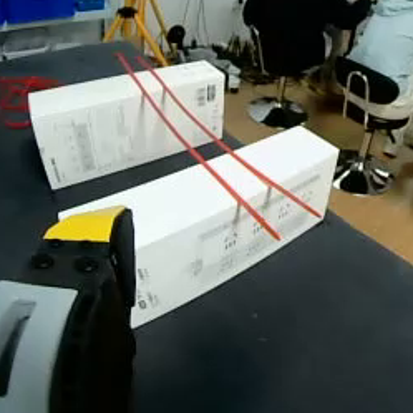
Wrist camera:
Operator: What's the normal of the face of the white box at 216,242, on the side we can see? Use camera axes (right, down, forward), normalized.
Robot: (0.54, 0.58, -0.61)
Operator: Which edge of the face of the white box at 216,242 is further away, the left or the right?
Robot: Right.
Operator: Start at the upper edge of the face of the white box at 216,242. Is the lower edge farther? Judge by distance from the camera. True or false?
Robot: True.
